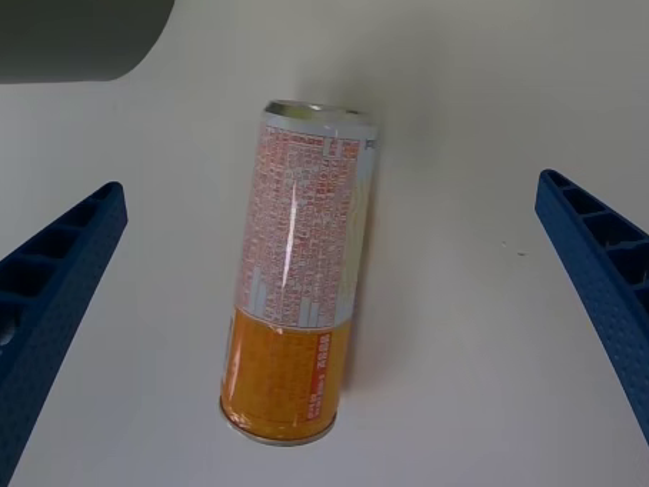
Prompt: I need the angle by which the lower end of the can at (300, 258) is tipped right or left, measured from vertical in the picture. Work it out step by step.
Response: Ends: lower (275, 444); upper (320, 104)
Result: left by 8°

